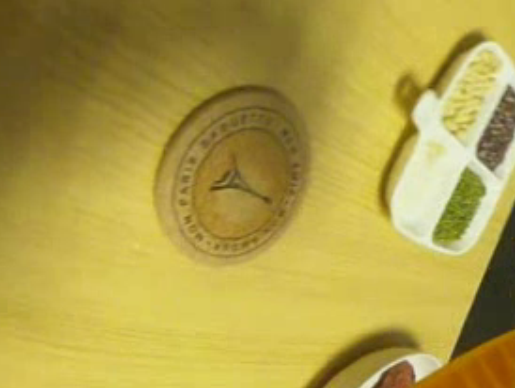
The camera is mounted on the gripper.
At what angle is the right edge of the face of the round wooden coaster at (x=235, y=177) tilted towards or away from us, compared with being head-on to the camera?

41° away

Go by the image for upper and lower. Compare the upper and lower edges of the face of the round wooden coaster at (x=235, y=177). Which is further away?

Lower

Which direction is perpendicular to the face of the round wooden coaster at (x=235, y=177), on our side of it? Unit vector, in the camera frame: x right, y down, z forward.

[0.66, 0.28, -0.70]

